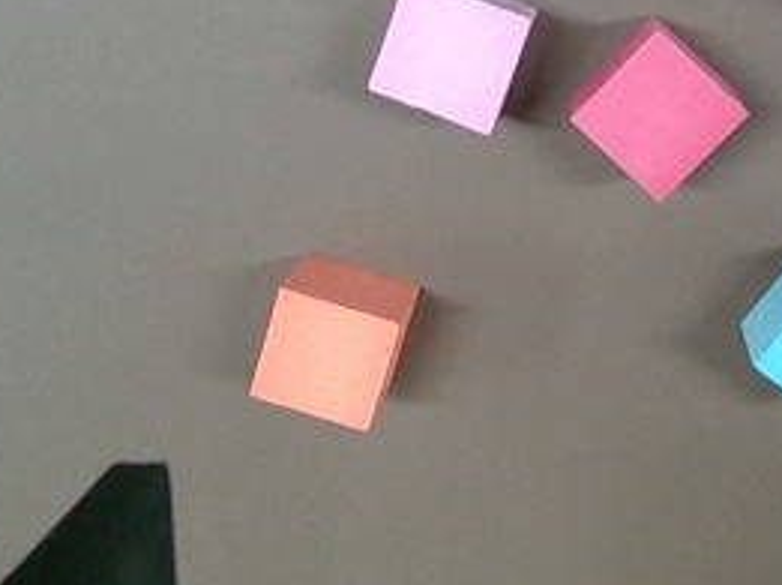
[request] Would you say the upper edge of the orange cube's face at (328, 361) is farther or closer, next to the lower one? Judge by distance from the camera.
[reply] closer
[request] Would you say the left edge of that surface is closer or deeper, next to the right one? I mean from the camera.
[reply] deeper
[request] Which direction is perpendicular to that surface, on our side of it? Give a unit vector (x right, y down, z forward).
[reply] x=-0.18, y=0.31, z=-0.93
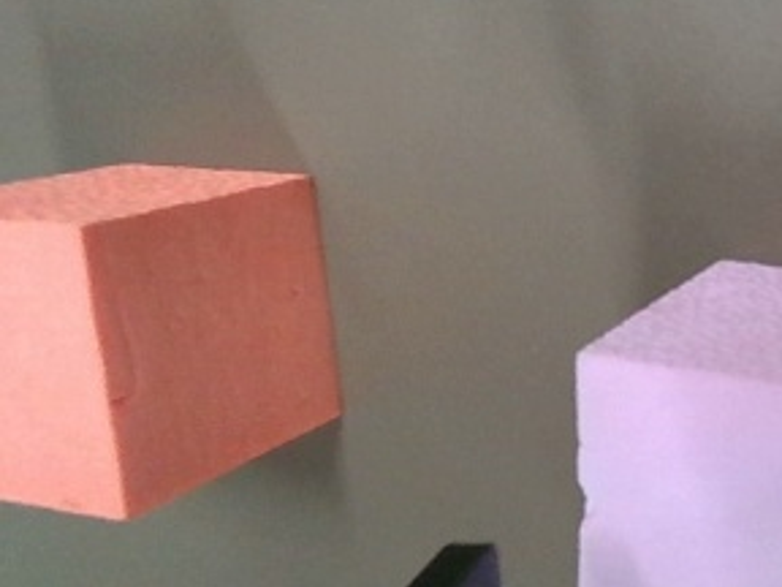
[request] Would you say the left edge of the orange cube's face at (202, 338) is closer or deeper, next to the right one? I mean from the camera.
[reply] closer
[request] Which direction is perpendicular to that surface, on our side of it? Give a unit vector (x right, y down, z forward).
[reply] x=0.76, y=0.08, z=-0.65
